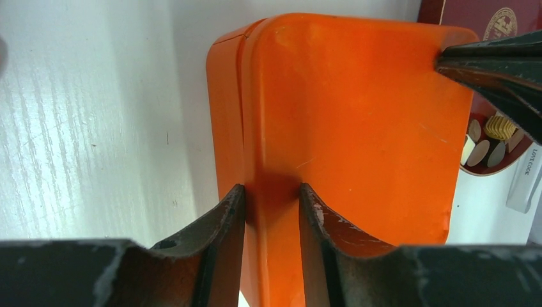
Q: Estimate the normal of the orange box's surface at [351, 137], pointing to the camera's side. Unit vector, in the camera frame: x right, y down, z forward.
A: [0.46, 0.27, -0.84]
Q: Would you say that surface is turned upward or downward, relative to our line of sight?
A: Downward.
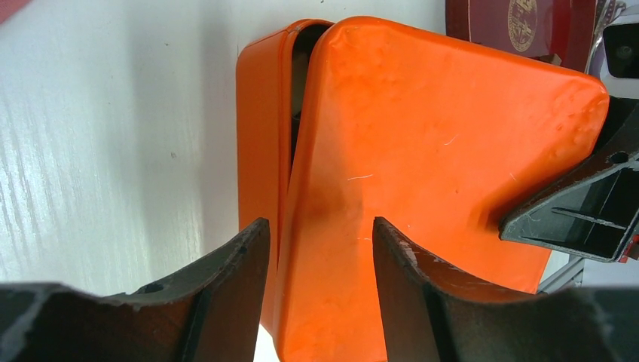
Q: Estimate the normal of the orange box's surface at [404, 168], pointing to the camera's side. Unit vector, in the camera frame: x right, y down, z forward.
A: [0.33, 0.29, -0.90]
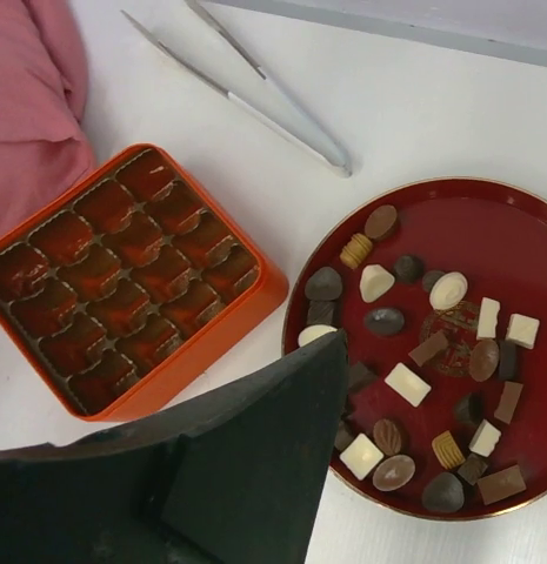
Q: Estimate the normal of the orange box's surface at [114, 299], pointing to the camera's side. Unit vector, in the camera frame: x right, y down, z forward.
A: [-0.34, -0.25, -0.90]
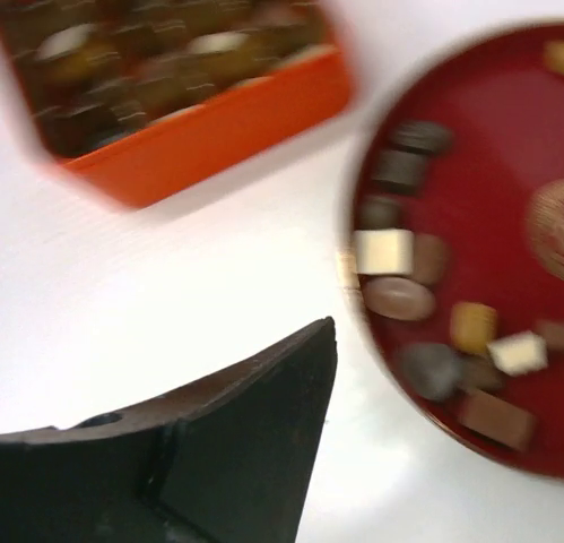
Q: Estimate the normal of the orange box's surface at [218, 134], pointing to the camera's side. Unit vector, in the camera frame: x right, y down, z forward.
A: [0.39, 0.83, -0.40]
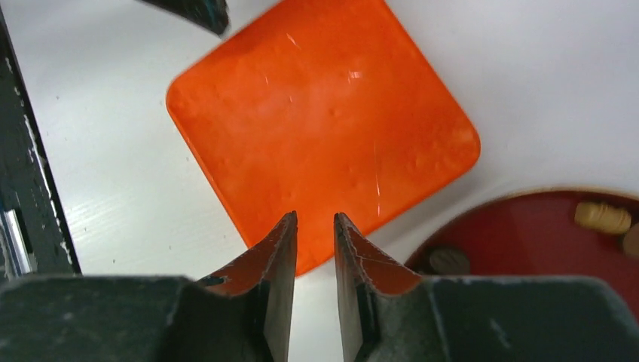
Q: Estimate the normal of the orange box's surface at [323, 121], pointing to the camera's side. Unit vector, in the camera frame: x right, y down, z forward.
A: [-0.16, -0.04, -0.99]
